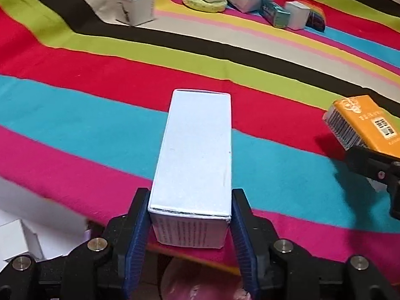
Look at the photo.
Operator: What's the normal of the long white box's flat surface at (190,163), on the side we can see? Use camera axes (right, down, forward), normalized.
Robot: [0.02, -0.64, -0.77]
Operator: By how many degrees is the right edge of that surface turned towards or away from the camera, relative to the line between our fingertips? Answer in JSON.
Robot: {"direction": "towards", "degrees": 1}
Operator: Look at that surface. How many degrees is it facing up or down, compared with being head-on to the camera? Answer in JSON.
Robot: {"direction": "up", "degrees": 37}
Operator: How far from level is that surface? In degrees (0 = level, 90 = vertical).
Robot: 8°
